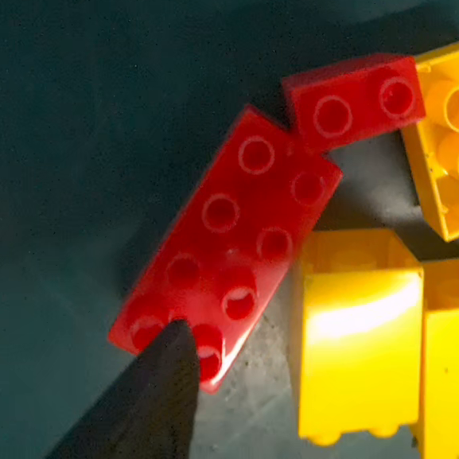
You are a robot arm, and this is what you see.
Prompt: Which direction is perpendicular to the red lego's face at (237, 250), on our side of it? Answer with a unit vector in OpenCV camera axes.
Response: x=-0.06, y=0.30, z=-0.95

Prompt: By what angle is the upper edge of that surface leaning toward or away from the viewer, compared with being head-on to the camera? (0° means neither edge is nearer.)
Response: 19° toward the viewer

